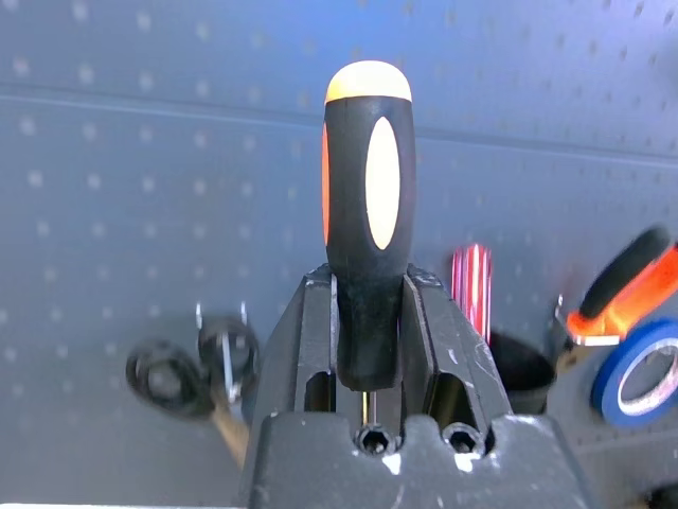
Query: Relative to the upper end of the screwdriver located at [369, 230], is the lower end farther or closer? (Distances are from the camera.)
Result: farther
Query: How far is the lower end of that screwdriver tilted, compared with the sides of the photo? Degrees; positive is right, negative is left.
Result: -1
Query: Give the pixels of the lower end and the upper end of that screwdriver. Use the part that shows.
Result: [365, 391] and [373, 60]
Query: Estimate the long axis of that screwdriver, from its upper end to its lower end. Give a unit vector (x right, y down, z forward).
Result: [0.00, 0.96, 0.27]
